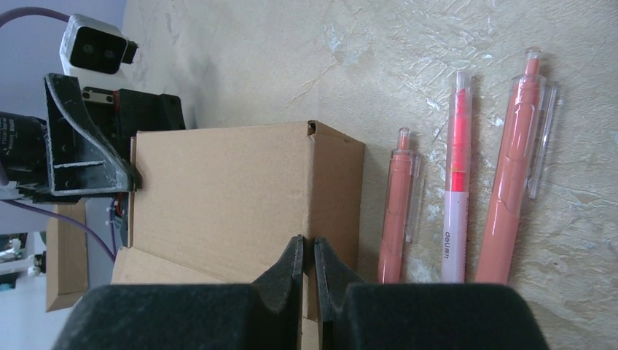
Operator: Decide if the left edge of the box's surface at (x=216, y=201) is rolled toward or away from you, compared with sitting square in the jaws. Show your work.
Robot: Normal (right, down, forward): x=-0.60, y=-0.03, z=-0.80
Line between the fingertips: x=1.00, y=0.00, z=-0.02
Result: Away.
